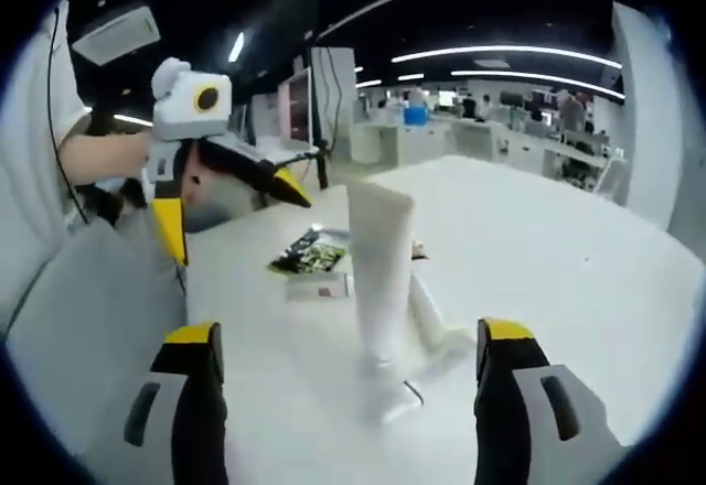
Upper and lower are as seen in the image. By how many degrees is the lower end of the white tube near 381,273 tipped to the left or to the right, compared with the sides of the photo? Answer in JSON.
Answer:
{"direction": "right", "degrees": 1}
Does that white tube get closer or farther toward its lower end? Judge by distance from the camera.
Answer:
farther
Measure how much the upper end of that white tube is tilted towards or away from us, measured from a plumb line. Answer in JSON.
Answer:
{"direction": "away", "degrees": 3}
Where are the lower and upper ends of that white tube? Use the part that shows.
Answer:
380,364 and 378,181
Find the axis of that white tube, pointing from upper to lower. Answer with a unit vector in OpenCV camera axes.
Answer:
(0.08, 0.88, 0.48)
